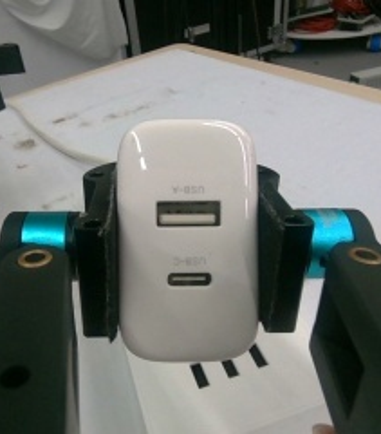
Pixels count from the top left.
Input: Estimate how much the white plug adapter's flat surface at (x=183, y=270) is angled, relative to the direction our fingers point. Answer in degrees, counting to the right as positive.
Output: -3
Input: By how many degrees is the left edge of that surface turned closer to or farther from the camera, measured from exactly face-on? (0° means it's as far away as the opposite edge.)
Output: closer to the camera by 3 deg
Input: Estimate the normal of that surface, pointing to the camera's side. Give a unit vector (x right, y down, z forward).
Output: [0.07, 0.02, -1.00]
